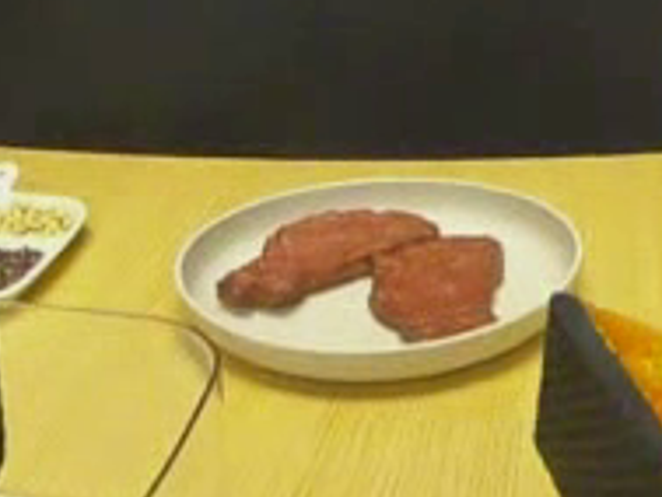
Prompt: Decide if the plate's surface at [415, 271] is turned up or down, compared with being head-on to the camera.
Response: Up.

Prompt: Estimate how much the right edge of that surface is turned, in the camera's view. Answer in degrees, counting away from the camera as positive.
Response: -3

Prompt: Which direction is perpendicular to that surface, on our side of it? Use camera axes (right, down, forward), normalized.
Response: [-0.05, -0.89, -0.46]

